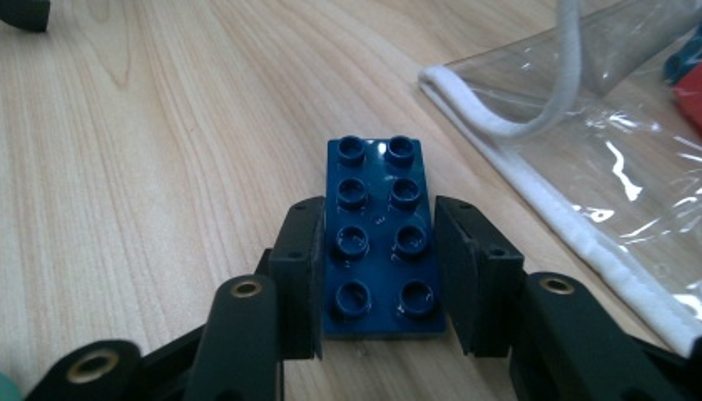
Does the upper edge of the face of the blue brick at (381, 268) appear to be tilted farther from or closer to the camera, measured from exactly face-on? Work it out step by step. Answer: Normal (right, down, forward): (0.02, -0.51, -0.86)
Result: Farther from the camera.
